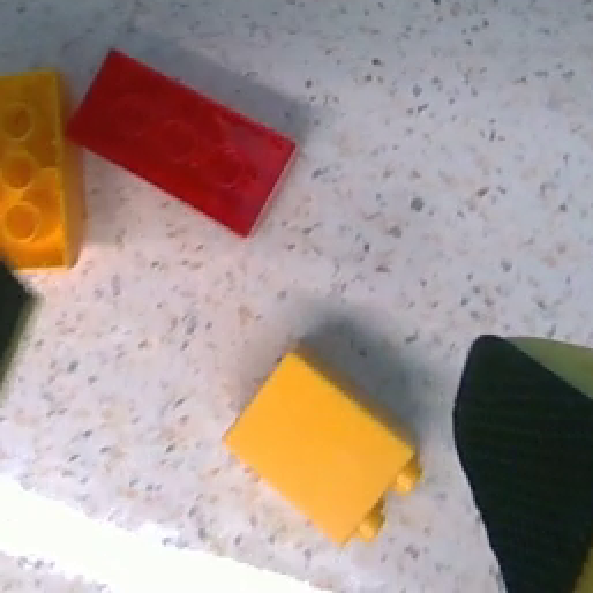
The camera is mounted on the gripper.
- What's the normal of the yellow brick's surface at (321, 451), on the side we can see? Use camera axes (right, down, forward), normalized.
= x=-0.11, y=0.04, z=-0.99
